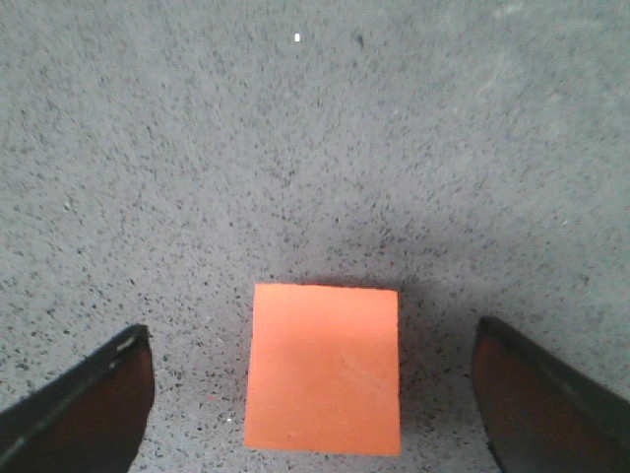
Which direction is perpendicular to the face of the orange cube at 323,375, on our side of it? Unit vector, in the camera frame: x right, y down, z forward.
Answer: [0.07, -0.35, -0.94]
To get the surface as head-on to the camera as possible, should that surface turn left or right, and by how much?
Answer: Turn it 5° left.
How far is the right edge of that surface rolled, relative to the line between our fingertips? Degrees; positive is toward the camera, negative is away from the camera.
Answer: -5
